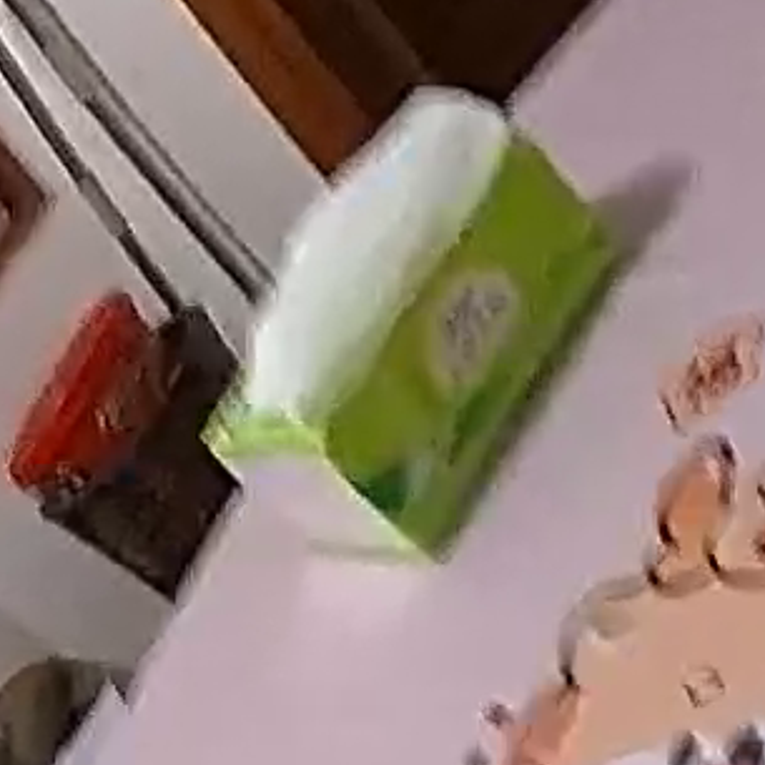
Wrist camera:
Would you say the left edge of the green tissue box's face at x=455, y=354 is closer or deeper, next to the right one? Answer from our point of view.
Closer

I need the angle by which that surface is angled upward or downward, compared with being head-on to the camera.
2° upward

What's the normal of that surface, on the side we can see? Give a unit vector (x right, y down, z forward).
[0.49, -0.02, -0.87]

